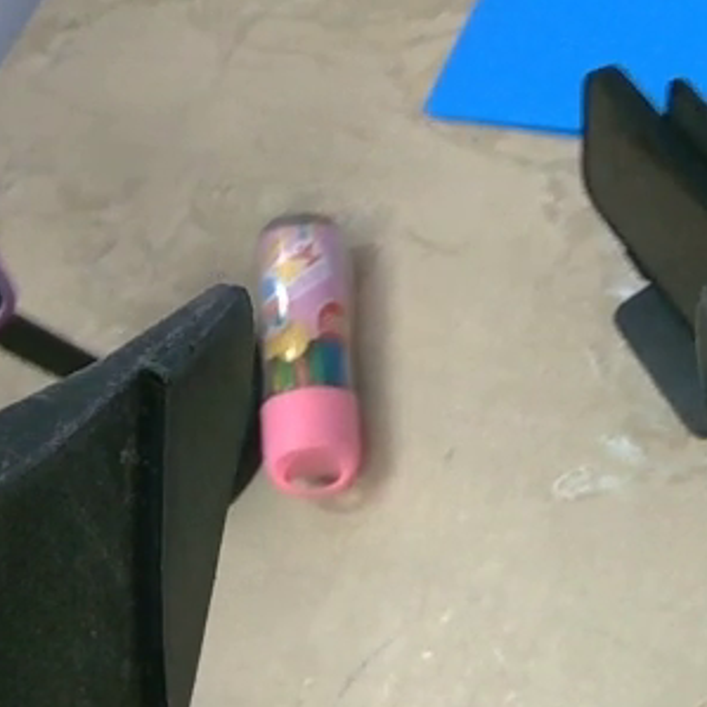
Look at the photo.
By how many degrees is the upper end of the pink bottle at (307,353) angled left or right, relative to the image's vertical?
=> Left by 2°
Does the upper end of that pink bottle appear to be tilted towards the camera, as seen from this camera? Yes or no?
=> No
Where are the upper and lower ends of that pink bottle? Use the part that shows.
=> (301,215) and (313,496)
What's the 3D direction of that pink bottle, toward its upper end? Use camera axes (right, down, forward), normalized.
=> x=-0.07, y=-0.91, z=0.42
